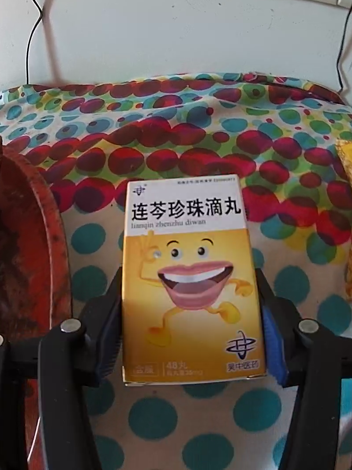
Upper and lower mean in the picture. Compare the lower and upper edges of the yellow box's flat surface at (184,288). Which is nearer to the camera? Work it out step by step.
Normal (right, down, forward): (-0.05, -0.40, -0.91)
Result: the lower edge

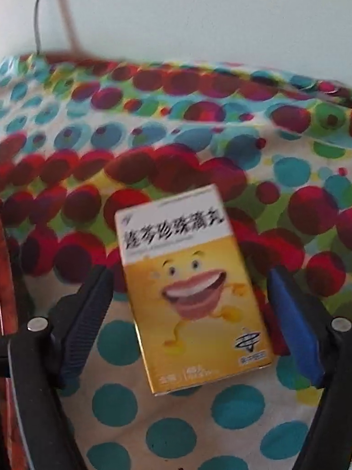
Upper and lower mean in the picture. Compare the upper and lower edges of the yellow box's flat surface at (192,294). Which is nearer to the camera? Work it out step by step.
Normal (right, down, forward): (-0.15, -0.43, -0.89)
Result: the lower edge

